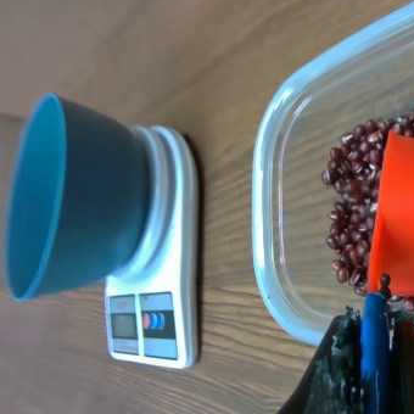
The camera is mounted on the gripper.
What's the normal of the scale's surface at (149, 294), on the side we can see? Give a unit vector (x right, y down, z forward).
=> x=-0.87, y=0.01, z=-0.50
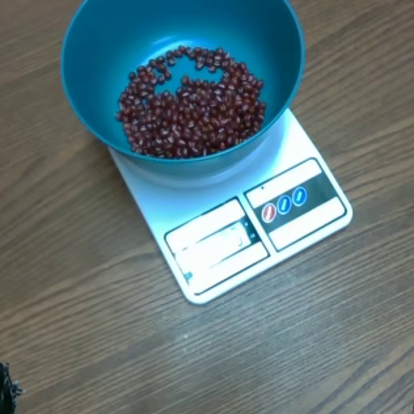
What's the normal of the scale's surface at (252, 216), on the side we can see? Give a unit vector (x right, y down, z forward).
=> x=-0.01, y=-0.24, z=-0.97
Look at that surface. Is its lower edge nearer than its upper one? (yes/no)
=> Yes
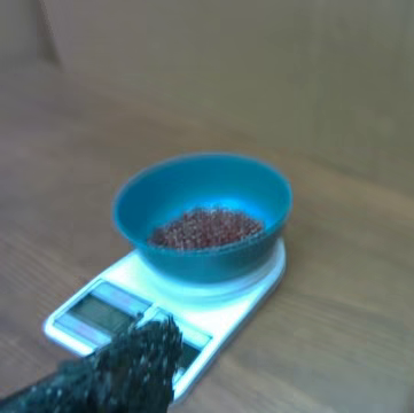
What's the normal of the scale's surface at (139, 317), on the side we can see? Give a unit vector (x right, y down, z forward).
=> x=-0.17, y=-0.74, z=-0.66
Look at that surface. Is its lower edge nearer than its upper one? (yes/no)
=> Yes
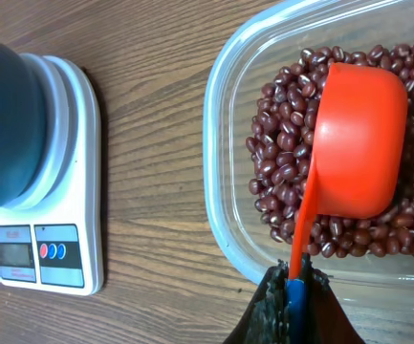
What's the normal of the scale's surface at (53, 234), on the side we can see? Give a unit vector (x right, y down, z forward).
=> x=-0.66, y=0.04, z=-0.75
